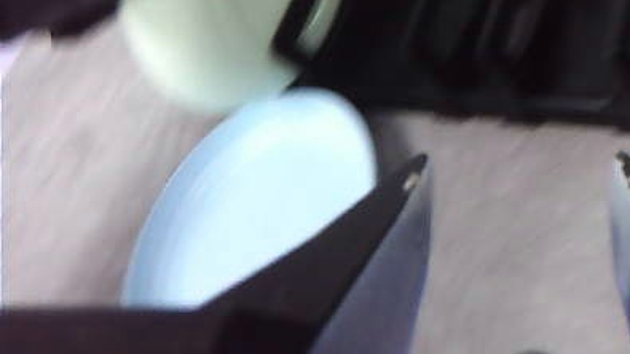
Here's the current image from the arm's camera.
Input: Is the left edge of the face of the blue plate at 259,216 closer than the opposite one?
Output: no
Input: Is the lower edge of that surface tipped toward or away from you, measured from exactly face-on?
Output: toward
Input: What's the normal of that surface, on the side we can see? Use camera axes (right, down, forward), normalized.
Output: (-0.64, -0.35, -0.68)
